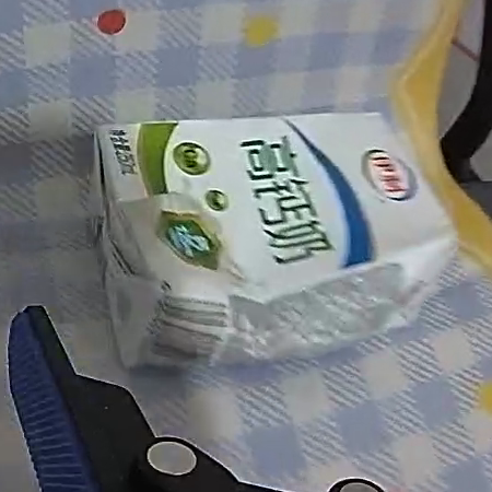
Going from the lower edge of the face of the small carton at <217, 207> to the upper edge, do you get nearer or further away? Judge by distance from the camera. further away
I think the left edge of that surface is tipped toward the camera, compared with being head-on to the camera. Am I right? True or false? true
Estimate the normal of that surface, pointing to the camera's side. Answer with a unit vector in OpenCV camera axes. x=0.31, y=-0.52, z=-0.79
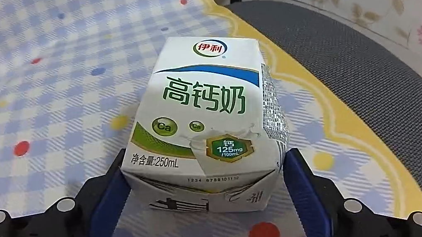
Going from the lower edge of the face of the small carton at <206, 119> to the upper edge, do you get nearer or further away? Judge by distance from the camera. further away
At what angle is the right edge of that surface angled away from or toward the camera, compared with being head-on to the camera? 1 degree away from the camera
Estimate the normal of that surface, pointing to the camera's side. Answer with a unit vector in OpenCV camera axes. x=0.02, y=-0.66, z=-0.75
